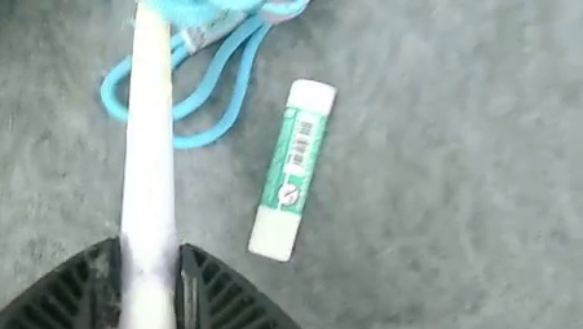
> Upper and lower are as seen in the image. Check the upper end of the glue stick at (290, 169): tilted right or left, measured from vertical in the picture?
right
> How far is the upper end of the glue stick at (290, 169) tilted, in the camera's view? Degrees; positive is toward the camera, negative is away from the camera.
-4
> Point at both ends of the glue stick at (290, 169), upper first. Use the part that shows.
(316, 81) and (265, 257)
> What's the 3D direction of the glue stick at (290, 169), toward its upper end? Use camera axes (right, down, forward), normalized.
x=0.27, y=-0.96, z=0.08
